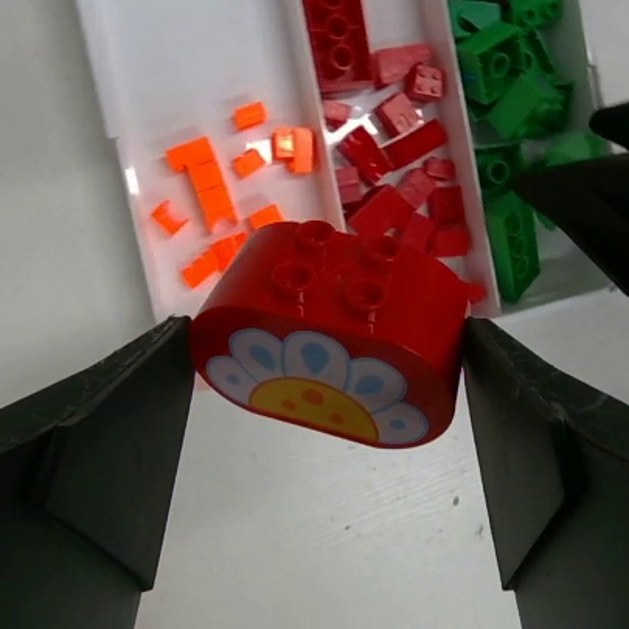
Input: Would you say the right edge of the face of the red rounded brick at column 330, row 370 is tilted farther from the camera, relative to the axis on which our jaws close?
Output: nope
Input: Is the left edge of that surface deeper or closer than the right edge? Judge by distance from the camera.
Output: deeper
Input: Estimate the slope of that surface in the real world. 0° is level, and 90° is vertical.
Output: 48 degrees
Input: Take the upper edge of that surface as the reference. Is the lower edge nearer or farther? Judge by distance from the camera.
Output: farther
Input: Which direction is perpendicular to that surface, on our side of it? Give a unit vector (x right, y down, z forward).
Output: (-0.30, 0.68, -0.67)
